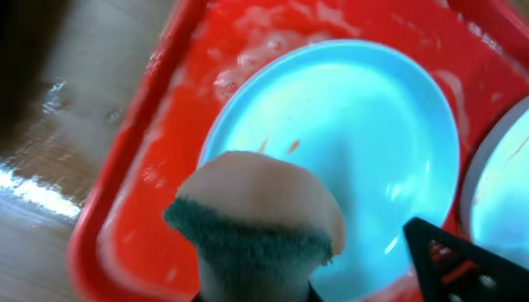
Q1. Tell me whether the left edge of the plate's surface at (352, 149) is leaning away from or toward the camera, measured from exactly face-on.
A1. Toward the camera

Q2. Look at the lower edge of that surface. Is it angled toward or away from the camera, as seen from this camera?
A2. Away from the camera

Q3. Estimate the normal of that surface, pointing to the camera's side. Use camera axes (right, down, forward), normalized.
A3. [0.21, 0.23, -0.95]

